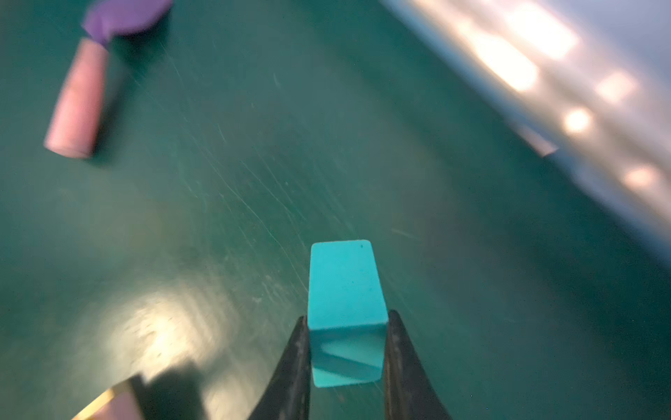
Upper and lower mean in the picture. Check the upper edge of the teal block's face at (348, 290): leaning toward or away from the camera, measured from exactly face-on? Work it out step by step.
Normal (right, down, forward): x=-0.07, y=-0.81, z=-0.58
Result: away from the camera

